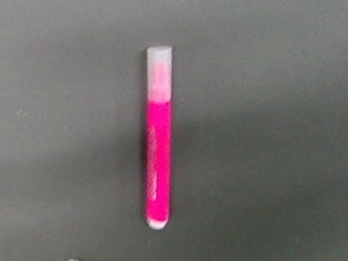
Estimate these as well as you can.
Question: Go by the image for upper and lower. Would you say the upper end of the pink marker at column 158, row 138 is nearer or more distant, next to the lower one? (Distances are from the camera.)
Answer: Nearer.

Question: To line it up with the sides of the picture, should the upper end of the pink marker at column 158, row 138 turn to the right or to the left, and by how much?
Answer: Turn it 1° to the left.

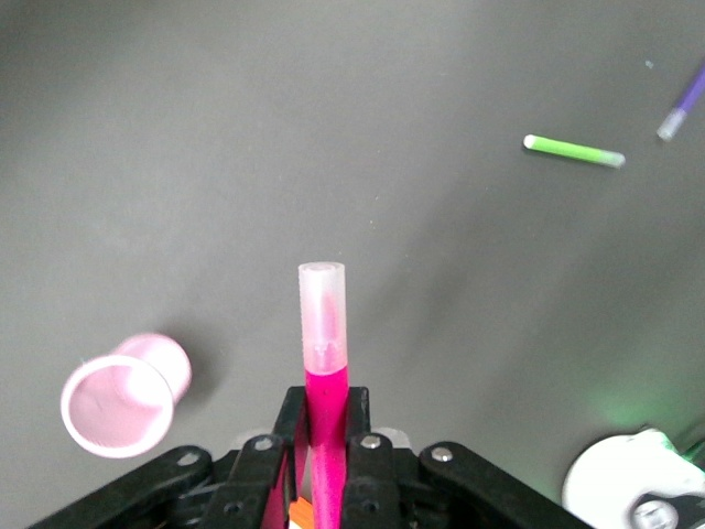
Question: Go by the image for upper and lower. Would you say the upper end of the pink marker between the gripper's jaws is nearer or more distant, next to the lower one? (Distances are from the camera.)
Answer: Nearer.

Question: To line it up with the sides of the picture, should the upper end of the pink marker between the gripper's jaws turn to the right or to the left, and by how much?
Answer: Turn it 2° to the right.

